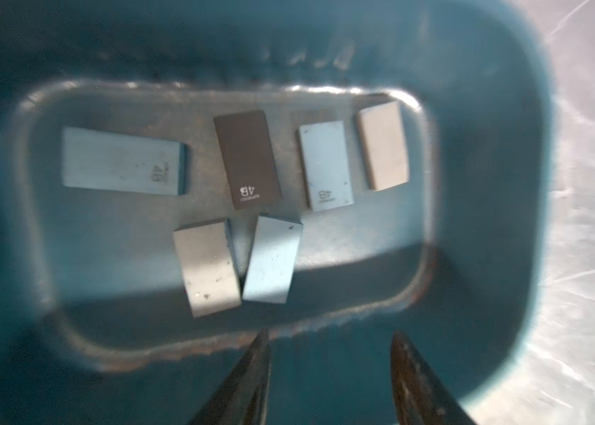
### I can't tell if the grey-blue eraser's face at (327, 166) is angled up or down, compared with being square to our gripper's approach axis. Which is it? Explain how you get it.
Normal (right, down, forward): x=0.10, y=0.16, z=-0.98
Fingers: x=0.13, y=-0.46, z=0.88
Result: up

